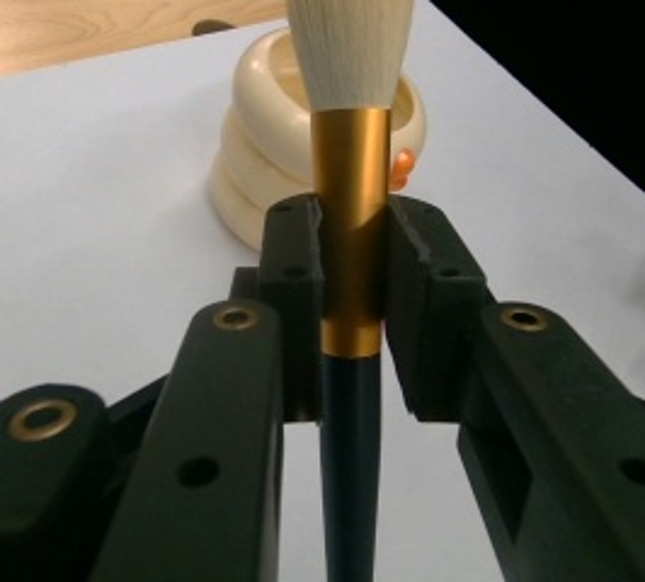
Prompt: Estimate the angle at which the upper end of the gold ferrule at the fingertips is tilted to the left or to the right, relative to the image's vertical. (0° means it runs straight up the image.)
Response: 1° left

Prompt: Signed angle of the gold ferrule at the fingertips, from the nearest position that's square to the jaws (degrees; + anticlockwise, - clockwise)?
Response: 2

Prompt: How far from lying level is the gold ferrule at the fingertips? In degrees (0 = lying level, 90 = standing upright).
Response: 40°

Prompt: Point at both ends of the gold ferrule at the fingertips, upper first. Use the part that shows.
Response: (349, 111) and (355, 357)

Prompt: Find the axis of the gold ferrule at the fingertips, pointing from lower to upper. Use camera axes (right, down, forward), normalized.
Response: (-0.03, -0.98, -0.19)

